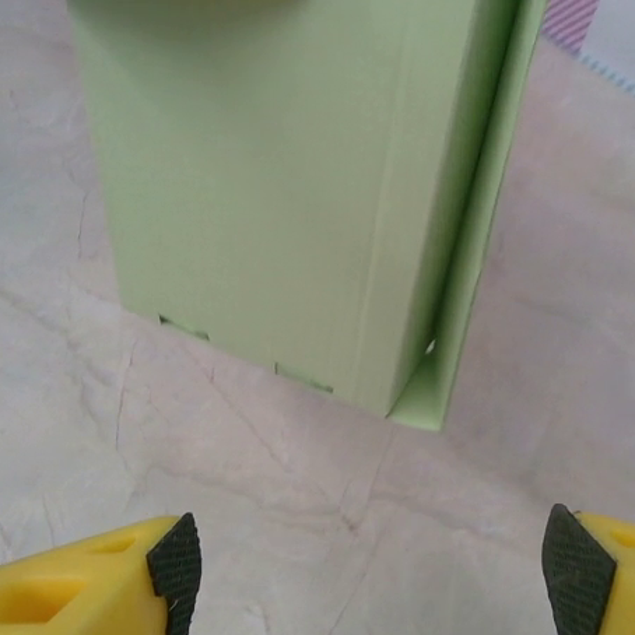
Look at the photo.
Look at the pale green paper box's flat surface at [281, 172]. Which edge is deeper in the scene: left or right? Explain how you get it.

Normal (right, down, forward): (-0.46, 0.52, -0.72)
Result: left

